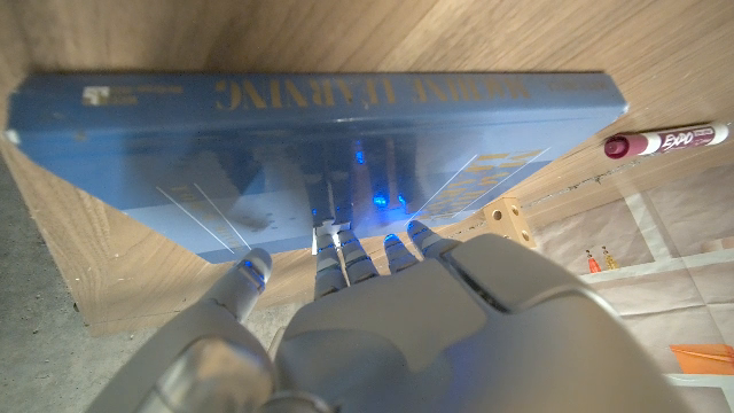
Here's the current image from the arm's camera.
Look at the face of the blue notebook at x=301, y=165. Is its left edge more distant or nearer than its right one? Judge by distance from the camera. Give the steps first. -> Normal (right, down, forward): x=0.22, y=0.90, z=-0.37
Result: Nearer
